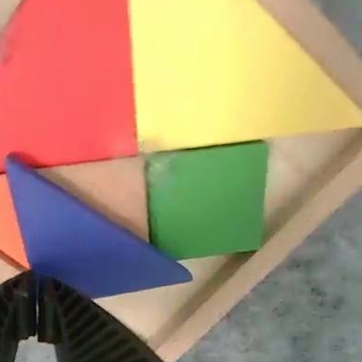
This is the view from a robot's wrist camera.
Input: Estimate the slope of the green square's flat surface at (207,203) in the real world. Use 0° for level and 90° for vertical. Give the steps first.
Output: Normal (right, down, forward): (0.28, 0.26, -0.92)
Up: (0.28, 0.23, -0.93)
Result: 2 deg
